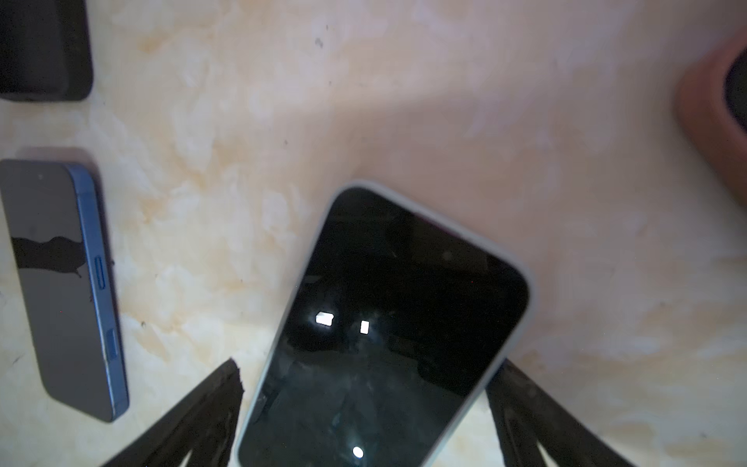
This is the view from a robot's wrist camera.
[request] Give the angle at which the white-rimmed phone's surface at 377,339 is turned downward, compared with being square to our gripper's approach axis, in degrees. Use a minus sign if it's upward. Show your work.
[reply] Normal (right, down, forward): (-0.24, 0.17, -0.96)
Fingers: (-0.05, -0.49, 0.87)
Result: -19
